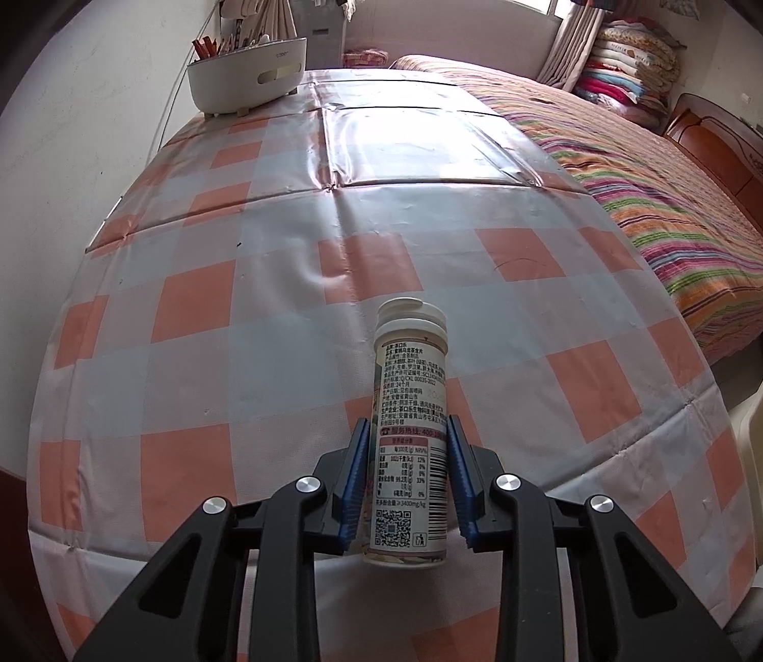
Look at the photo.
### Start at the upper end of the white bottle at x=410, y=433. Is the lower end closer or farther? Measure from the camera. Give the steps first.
Ends: lower x=408, y=567; upper x=412, y=297
Axis, upper to lower (right, down, forward): x=-0.06, y=0.84, z=-0.53
Result: Closer.

